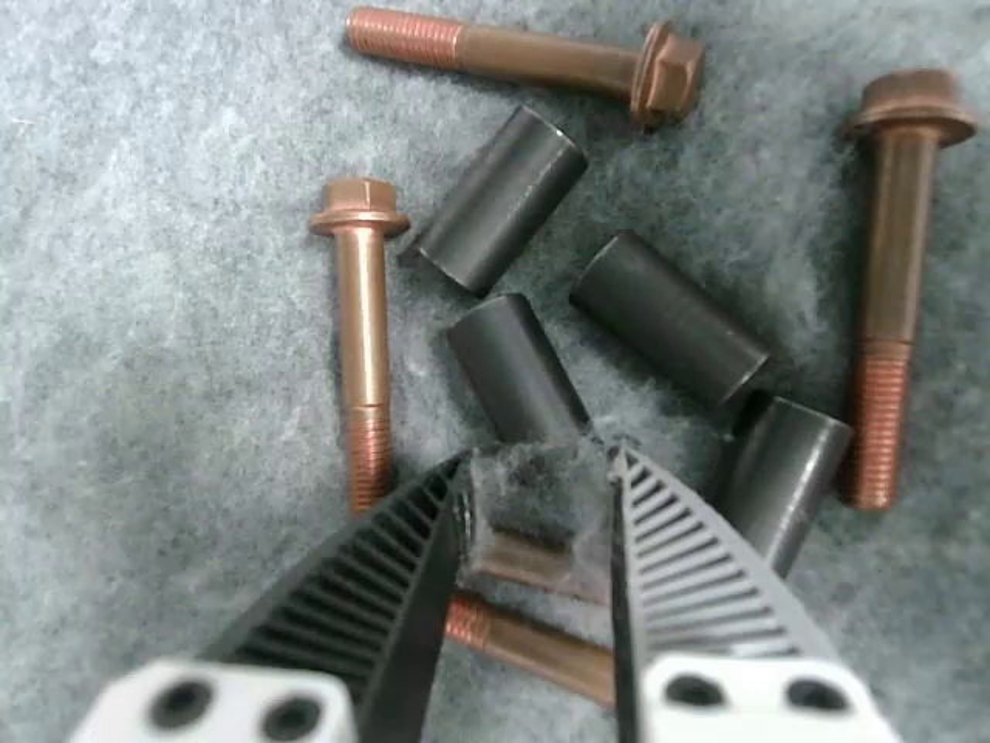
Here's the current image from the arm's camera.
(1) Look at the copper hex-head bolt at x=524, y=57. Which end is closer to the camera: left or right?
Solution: Right.
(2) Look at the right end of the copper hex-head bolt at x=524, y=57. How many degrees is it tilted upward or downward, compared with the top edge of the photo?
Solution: Down by 10°.
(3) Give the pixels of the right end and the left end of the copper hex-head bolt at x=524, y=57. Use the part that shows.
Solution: x=699, y=87 and x=346, y=26
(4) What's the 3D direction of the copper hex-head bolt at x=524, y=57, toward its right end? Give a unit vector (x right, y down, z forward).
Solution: x=0.89, y=0.30, z=-0.33
